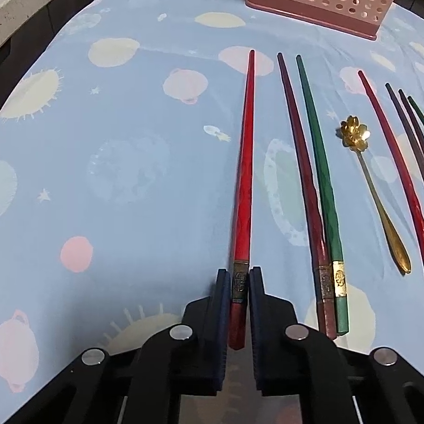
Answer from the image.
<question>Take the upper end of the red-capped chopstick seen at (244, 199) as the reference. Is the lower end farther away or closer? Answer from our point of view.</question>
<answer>Closer.</answer>
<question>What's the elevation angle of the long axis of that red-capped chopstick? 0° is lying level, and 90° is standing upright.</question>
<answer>3°.</answer>
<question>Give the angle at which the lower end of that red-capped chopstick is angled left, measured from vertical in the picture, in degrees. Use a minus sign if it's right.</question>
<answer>3</answer>
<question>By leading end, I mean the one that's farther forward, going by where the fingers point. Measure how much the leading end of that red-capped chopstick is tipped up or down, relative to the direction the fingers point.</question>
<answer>43° up.</answer>
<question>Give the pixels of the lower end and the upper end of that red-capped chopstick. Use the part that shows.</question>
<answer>(236, 349) and (250, 49)</answer>
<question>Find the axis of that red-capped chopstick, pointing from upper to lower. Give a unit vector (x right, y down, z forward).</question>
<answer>(-0.10, 0.87, -0.49)</answer>
